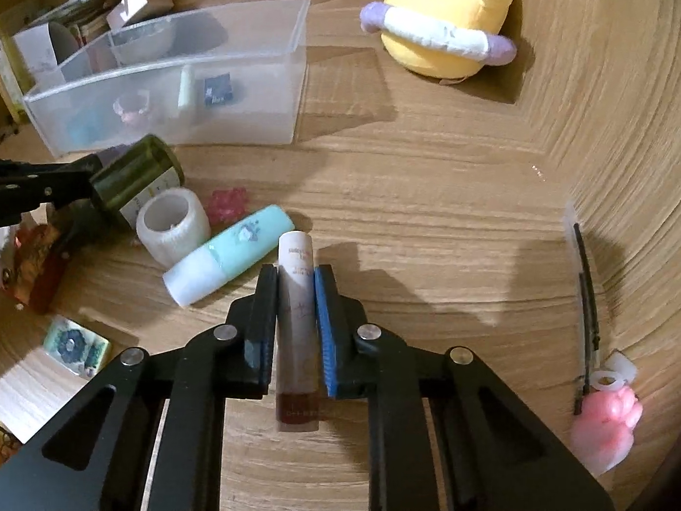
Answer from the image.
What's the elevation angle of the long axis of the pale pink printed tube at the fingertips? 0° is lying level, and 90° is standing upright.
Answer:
4 deg
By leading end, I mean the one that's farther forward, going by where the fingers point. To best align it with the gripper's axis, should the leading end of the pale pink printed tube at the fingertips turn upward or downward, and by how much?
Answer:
turn it down by 37 deg
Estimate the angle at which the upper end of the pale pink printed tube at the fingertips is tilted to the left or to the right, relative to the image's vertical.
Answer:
0 deg
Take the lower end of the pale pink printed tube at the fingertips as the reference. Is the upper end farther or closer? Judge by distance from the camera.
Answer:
farther
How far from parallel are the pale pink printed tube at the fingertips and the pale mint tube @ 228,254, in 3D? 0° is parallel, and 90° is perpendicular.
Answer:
49 deg
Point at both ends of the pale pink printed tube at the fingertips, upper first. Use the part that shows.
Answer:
298,231 and 297,431
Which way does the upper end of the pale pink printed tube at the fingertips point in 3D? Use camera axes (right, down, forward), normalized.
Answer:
(-0.08, -0.89, 0.45)
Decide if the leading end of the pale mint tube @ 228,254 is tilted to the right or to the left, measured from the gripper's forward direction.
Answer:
right
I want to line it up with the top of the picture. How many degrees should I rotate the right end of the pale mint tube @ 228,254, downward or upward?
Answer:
turn it down by 36 deg
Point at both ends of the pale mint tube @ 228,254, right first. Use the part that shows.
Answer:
286,212 and 170,295
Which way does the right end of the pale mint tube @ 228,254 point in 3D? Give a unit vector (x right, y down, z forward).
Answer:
(0.70, -0.61, 0.38)
